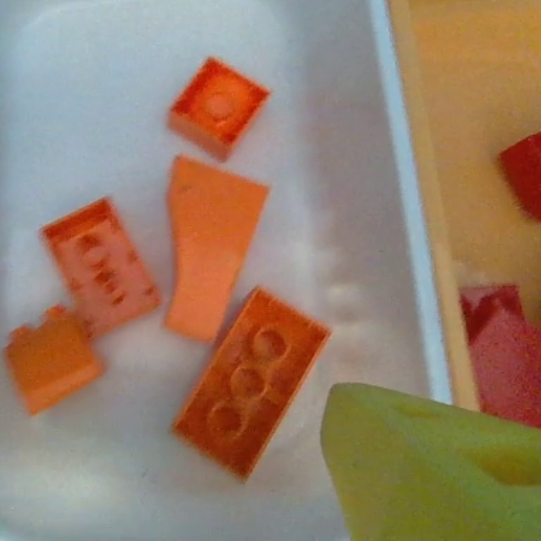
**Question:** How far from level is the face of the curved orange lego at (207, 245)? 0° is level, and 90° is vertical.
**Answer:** 1 degree

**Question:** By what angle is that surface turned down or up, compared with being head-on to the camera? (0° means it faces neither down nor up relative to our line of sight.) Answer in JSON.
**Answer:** {"direction": "up", "degrees": 10}

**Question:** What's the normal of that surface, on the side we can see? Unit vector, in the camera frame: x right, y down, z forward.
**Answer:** x=0.22, y=-0.14, z=-0.97

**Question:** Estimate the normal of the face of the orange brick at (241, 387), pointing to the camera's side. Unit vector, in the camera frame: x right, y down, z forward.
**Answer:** x=0.17, y=-0.16, z=-0.97

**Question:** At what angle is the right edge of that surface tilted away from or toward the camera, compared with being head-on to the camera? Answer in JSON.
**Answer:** {"direction": "away", "degrees": 7}

